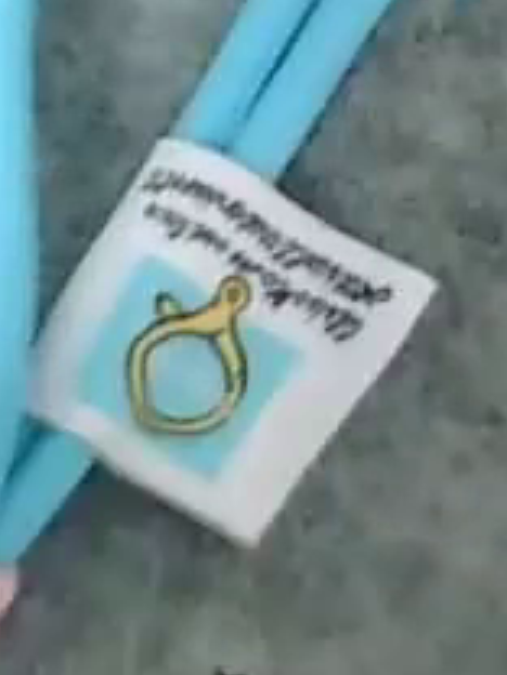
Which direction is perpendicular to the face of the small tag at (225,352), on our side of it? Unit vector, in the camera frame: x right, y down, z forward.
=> x=0.15, y=0.03, z=-0.99
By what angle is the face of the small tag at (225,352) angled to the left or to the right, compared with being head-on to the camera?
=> 8 deg right
